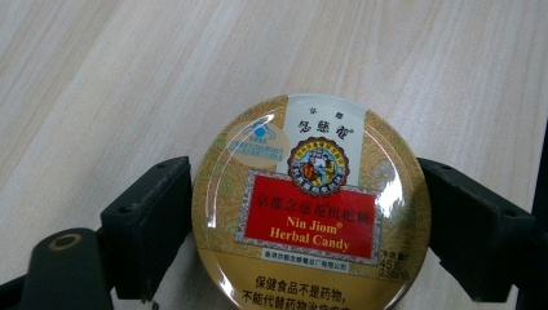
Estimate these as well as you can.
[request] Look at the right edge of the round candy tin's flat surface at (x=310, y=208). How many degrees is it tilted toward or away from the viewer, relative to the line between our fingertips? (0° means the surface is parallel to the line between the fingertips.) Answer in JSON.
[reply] {"direction": "away", "degrees": 1}
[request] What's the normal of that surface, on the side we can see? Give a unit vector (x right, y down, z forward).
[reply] (0.02, -0.21, -0.98)
